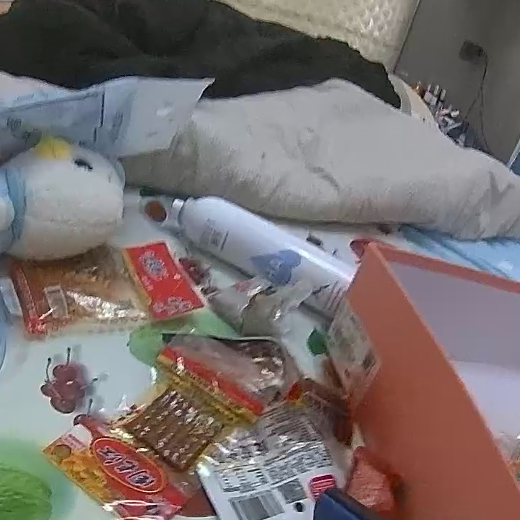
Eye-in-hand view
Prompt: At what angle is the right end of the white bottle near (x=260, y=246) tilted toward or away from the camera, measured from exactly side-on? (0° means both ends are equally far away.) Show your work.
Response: Ends: right (x=347, y=289); left (x=172, y=206)
Axis, left to right (right, down, forward): (0.88, 0.42, -0.21)
Result: 13 degrees toward the camera.

